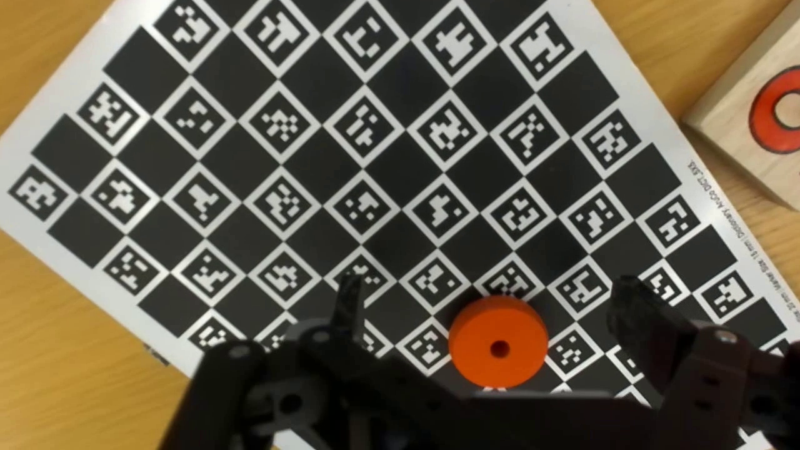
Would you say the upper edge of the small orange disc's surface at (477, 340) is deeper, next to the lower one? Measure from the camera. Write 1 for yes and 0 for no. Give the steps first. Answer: Normal (right, down, forward): x=-0.03, y=0.34, z=-0.94
Result: 0
